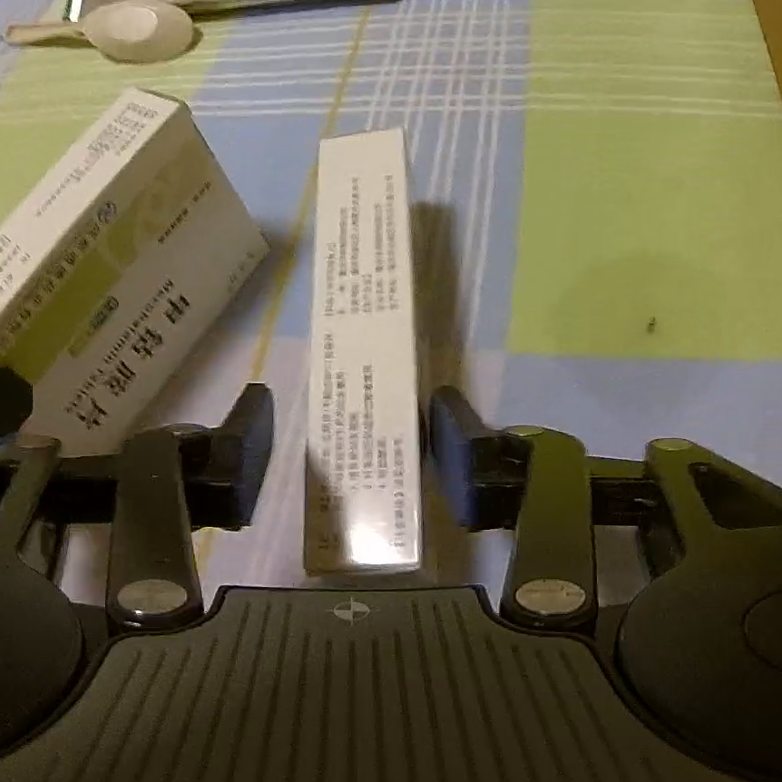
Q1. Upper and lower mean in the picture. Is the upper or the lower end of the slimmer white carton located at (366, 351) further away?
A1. upper

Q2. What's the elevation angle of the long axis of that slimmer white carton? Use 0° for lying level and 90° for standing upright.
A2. 8°

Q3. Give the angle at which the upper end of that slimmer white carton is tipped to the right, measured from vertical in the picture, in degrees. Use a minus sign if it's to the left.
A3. -1

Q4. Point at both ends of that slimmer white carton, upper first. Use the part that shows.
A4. (362, 129) and (369, 573)

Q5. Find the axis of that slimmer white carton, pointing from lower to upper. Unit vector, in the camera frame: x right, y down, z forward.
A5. x=-0.03, y=-0.87, z=0.48

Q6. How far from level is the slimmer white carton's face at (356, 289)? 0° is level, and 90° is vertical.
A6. 8°

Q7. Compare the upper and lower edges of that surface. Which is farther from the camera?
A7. upper

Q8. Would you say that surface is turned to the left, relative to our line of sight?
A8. yes

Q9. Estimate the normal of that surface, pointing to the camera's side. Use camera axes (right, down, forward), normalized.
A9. x=-0.12, y=-0.45, z=-0.89

